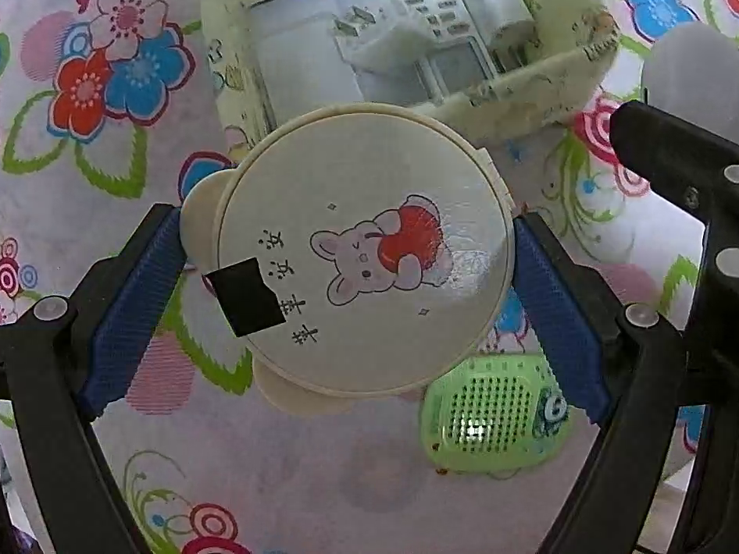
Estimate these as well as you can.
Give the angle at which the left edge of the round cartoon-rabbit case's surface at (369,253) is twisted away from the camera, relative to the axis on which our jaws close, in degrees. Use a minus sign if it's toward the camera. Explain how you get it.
Normal (right, down, forward): [0.04, 0.13, -0.99]
Line between the fingertips: [1.00, -0.01, 0.07]
Result: 2
